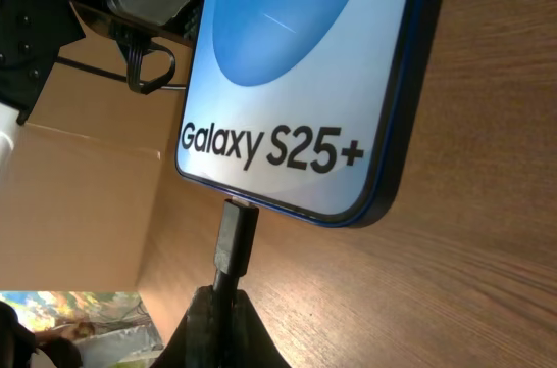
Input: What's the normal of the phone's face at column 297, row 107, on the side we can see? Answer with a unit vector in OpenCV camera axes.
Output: (-0.68, -0.12, -0.72)
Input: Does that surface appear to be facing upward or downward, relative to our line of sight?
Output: Upward.
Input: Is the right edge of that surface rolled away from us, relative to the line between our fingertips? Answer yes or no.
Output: No.
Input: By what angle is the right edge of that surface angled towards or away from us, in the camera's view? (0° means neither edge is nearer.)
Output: 42° towards us.
